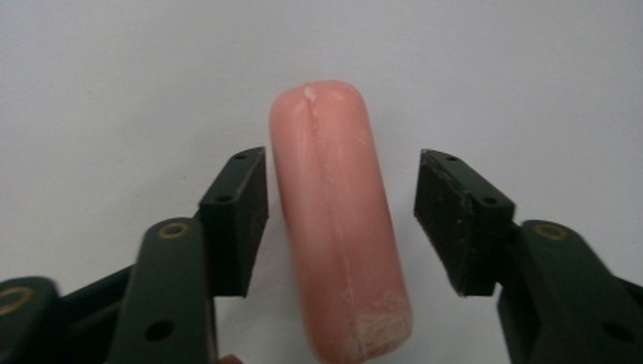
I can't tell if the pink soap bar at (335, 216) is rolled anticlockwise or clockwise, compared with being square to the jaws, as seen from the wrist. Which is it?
Anticlockwise
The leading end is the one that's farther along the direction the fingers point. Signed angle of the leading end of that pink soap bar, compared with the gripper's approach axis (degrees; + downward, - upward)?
-63
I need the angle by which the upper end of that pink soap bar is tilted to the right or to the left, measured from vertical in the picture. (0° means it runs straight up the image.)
Left by 13°
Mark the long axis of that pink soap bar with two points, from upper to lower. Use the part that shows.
(305, 84) and (369, 360)
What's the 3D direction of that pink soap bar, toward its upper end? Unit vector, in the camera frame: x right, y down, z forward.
(-0.22, -0.96, 0.16)
